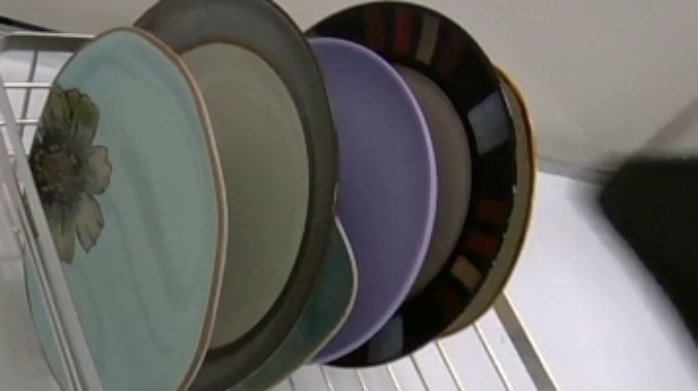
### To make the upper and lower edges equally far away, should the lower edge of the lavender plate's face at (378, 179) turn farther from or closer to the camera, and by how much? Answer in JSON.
{"turn": "farther", "degrees": 9}

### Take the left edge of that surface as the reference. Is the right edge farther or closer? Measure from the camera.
Closer

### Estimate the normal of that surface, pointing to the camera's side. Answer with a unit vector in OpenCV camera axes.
x=-0.57, y=-0.11, z=-0.81

